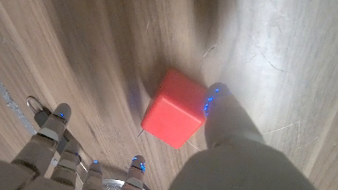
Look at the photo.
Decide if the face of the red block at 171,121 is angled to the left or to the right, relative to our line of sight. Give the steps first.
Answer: Normal (right, down, forward): (-0.15, 0.52, -0.84)
Result: left
